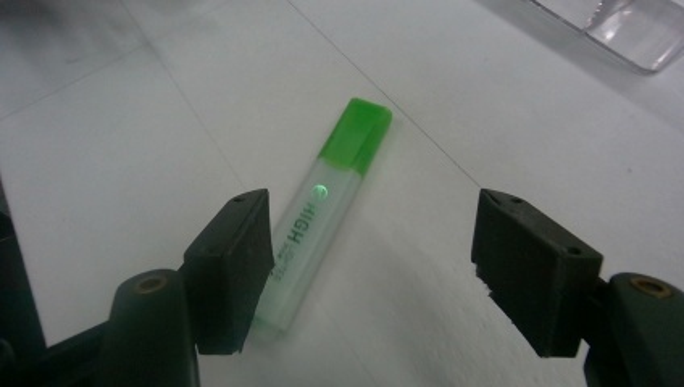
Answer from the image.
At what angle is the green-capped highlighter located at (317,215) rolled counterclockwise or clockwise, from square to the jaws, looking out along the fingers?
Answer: CW by 30 degrees
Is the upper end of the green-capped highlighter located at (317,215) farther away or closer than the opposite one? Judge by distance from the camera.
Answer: Farther away
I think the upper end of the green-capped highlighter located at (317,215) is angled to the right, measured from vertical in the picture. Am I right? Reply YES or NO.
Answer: YES
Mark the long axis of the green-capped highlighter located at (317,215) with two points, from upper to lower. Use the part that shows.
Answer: (372,102) and (258,335)
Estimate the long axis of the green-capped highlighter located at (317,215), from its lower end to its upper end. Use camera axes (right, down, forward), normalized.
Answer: [0.40, -0.85, 0.33]
